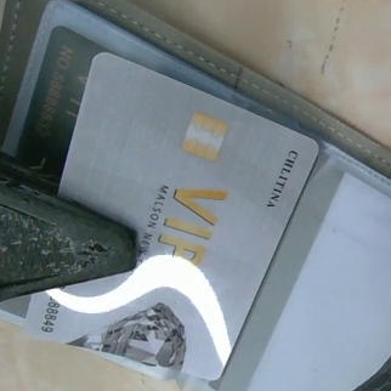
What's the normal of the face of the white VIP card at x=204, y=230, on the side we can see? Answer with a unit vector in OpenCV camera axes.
x=-0.24, y=0.31, z=-0.92
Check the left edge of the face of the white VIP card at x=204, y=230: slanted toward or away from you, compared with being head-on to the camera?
Away from me.
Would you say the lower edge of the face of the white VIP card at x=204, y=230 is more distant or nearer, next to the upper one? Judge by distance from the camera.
More distant.
